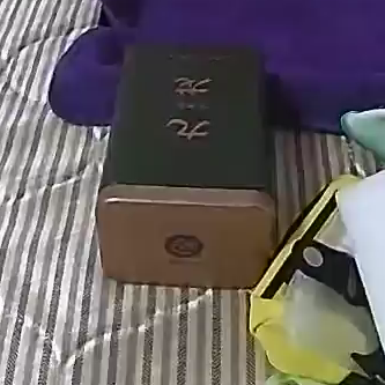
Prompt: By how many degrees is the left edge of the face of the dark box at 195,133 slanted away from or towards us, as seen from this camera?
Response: 0°

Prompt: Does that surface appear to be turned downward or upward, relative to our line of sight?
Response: up

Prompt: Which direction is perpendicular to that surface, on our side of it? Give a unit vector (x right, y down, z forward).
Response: [0.00, -0.66, -0.75]

